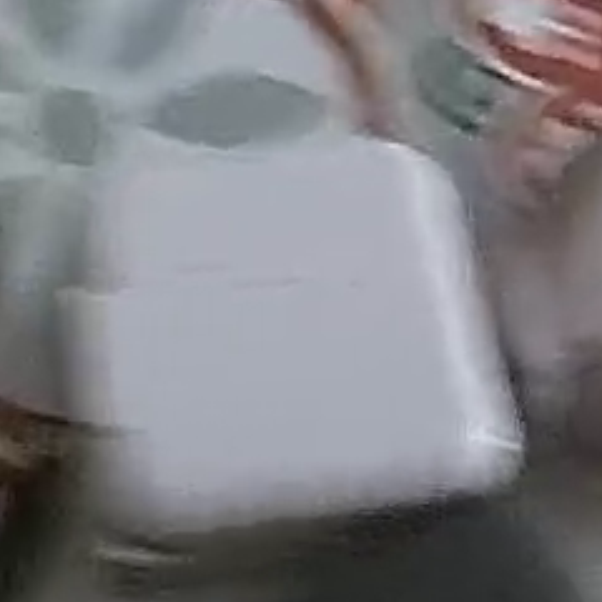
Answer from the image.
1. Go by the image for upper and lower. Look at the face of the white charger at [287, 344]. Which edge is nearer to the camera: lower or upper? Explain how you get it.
Normal (right, down, forward): (0.15, -0.42, -0.90)
Result: Lower.
